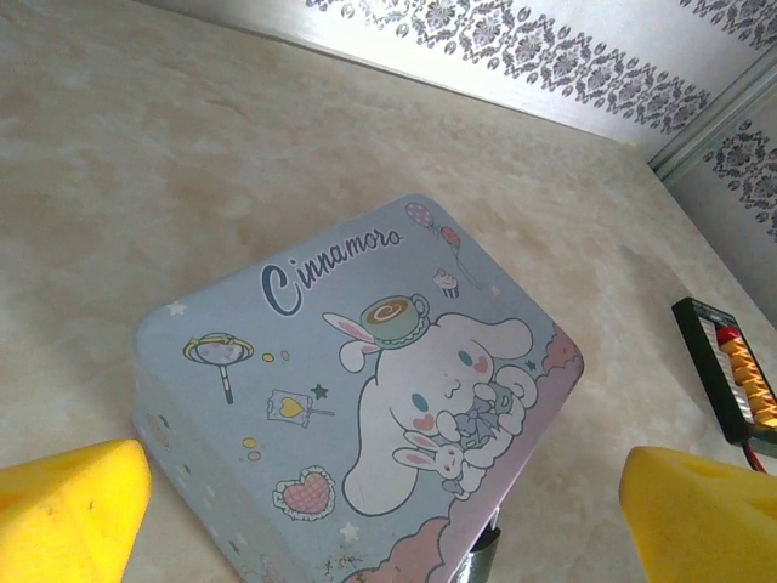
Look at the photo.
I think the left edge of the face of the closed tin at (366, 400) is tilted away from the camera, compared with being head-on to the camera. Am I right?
nope
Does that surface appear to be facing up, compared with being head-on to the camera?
yep
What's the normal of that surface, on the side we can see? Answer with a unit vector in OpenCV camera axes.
(0.43, -0.56, -0.71)
